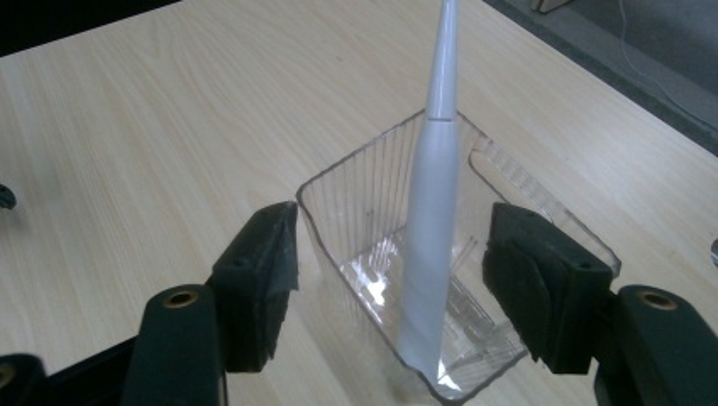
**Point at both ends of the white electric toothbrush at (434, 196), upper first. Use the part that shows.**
(449, 0) and (418, 385)

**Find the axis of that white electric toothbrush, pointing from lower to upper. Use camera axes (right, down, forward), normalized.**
[0.04, -0.98, -0.19]

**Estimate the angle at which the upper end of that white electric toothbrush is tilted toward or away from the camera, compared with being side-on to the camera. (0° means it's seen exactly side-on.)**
12 deg toward

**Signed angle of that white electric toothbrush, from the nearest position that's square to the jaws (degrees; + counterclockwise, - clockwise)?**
-2

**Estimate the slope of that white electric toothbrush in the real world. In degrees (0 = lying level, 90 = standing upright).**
41 deg

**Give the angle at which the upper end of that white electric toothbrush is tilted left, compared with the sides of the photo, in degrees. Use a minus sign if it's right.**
-5

